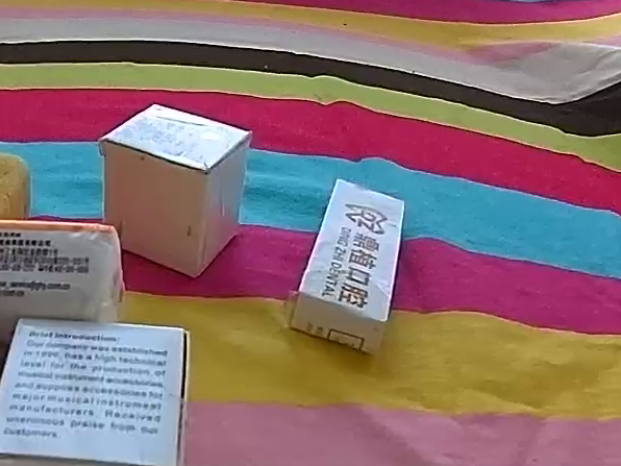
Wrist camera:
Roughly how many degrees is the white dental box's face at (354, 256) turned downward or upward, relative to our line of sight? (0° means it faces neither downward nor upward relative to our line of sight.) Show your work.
Normal (right, down, forward): [0.22, -0.80, -0.56]
Result: 54 degrees up

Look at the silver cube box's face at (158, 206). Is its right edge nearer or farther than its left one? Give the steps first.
Normal (right, down, forward): [-0.35, 0.48, -0.80]
Result: nearer

